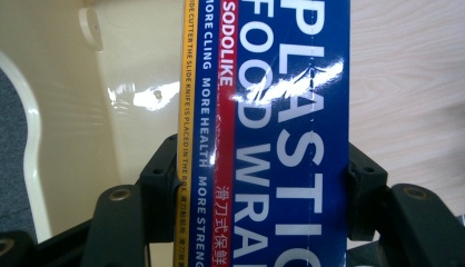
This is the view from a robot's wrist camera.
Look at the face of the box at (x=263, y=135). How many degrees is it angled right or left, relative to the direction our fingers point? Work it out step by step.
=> Normal (right, down, forward): x=0.05, y=-0.06, z=-1.00
Fingers: x=-0.01, y=-0.30, z=0.95
Result: 2 degrees right
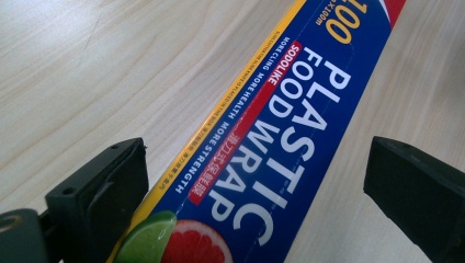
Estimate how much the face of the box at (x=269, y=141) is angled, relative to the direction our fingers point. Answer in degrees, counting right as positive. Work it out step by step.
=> Normal (right, down, forward): x=0.16, y=-0.31, z=-0.94
Fingers: x=0.00, y=-0.30, z=0.95
Result: 11
